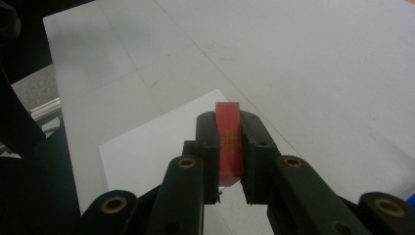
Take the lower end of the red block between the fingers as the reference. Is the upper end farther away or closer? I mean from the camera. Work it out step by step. Ends: upper (228, 102); lower (231, 186)
Axis, lower to upper (right, down, forward): (0.01, -0.91, 0.42)
Result: Farther away
